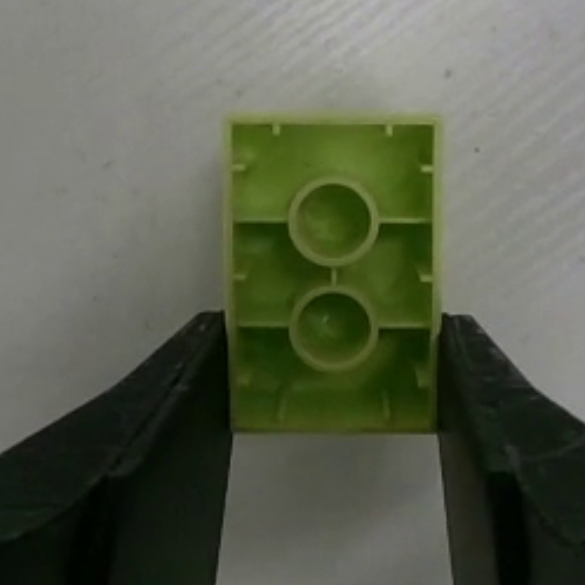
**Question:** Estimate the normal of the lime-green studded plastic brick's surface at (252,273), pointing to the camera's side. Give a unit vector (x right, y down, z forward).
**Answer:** [-0.10, 0.16, -0.98]

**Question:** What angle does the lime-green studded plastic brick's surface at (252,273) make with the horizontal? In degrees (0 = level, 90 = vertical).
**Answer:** 3 degrees

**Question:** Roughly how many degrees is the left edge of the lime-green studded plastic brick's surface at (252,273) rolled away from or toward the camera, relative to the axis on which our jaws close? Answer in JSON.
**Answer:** {"direction": "away", "degrees": 1}

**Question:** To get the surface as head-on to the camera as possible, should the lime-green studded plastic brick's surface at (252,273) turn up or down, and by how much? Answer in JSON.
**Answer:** {"turn": "up", "degrees": 8}

